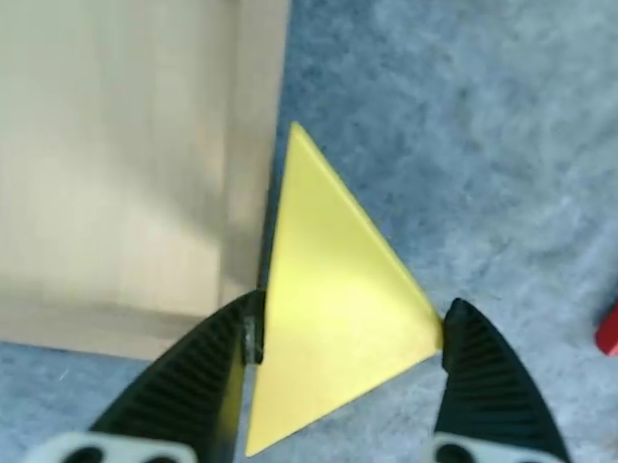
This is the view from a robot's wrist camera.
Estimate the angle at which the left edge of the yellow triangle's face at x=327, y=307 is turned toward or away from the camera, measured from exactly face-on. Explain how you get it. Normal (right, down, forward): (-0.09, 0.36, -0.93)
Result: 4 degrees away
